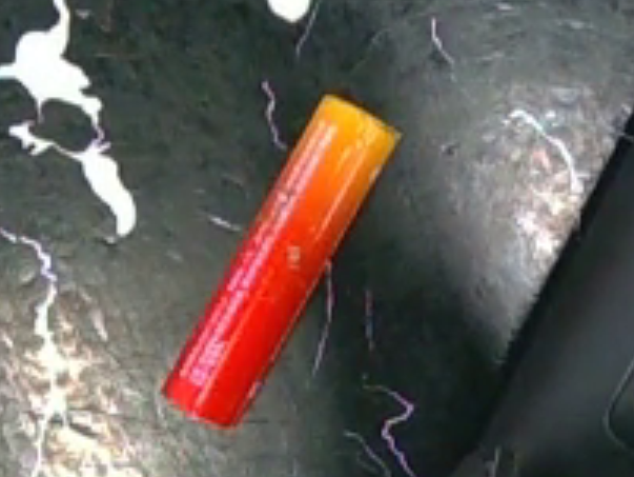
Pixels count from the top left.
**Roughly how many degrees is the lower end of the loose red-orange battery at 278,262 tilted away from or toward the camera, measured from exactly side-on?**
8 deg away

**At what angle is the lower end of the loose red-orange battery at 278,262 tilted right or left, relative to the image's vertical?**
28 deg left

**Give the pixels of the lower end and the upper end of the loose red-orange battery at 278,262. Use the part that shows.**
194,420 and 361,108

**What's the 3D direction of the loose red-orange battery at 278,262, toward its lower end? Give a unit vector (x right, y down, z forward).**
x=-0.47, y=0.88, z=0.11

